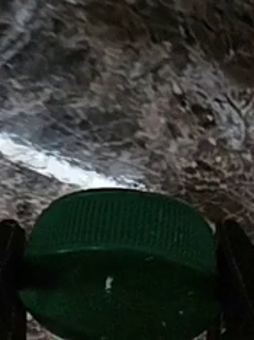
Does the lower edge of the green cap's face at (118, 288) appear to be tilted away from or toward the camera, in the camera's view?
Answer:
Away from the camera.
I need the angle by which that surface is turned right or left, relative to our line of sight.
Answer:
Left by 7°.
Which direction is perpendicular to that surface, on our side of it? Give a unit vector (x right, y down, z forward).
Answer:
[-0.06, 0.64, -0.77]
